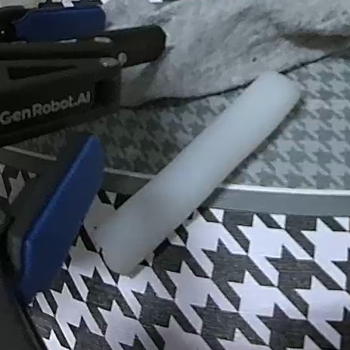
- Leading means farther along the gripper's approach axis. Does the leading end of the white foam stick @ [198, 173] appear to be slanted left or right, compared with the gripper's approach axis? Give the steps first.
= Ends: right [290, 78]; left [103, 262]
Axis, left to right (right, down, forward): (0.71, -0.70, 0.05)
Fingers: (0.15, -0.59, 0.80)
Result: Right
